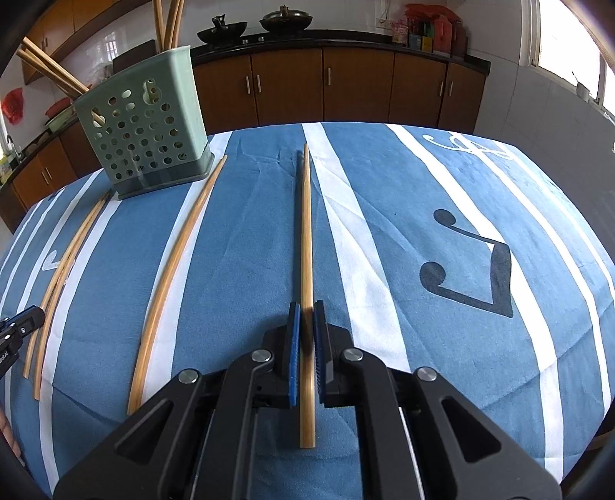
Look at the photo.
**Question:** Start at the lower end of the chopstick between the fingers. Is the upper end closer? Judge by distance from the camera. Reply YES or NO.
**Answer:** NO

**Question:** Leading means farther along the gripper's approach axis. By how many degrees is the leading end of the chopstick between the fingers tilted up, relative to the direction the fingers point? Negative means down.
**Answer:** 36

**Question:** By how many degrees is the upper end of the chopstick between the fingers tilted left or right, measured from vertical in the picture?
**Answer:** 0 degrees

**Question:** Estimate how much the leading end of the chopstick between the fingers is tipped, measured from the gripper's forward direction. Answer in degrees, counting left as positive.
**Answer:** 0

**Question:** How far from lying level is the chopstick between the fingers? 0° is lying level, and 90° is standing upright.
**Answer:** 0 degrees

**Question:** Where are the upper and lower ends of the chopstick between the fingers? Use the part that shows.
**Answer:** x=306, y=144 and x=307, y=448

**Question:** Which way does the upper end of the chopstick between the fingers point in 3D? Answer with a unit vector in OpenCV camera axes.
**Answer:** [0.00, -0.77, 0.64]

